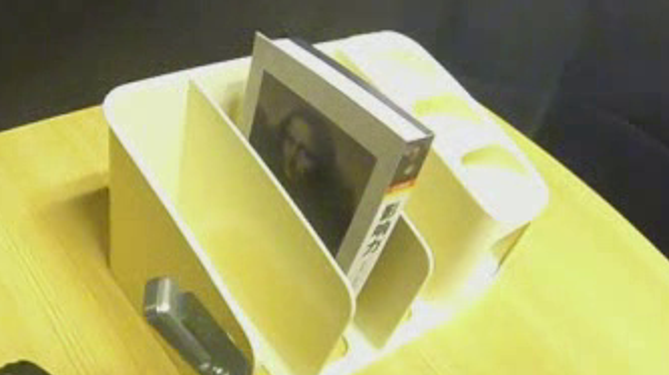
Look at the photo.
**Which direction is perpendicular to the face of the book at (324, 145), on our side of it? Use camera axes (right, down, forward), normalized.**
(-0.72, 0.23, -0.65)

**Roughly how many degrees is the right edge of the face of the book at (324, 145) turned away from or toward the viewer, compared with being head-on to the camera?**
Toward by 48 deg.

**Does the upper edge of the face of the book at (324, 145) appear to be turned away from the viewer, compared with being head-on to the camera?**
No.

